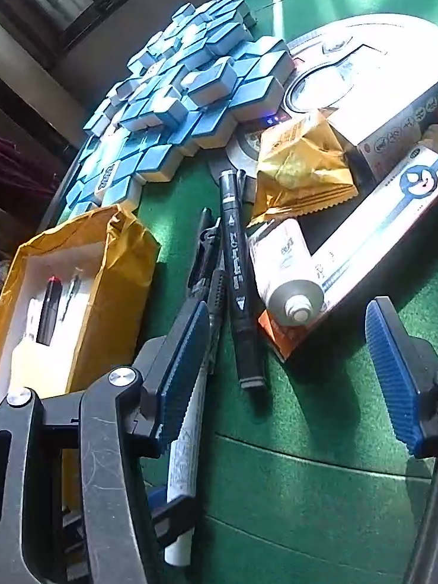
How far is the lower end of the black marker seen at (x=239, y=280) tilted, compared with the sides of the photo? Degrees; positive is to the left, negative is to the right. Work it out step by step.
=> Ends: lower (x=254, y=390); upper (x=227, y=170)
Result: -7
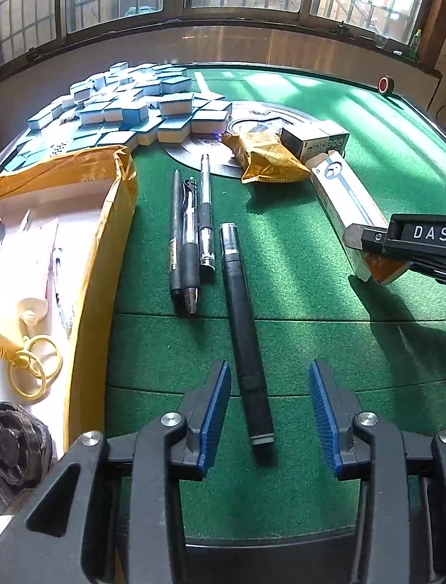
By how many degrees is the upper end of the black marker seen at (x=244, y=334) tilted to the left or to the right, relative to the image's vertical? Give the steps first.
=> Ends: upper (x=227, y=222); lower (x=264, y=445)
Result: 10 degrees left
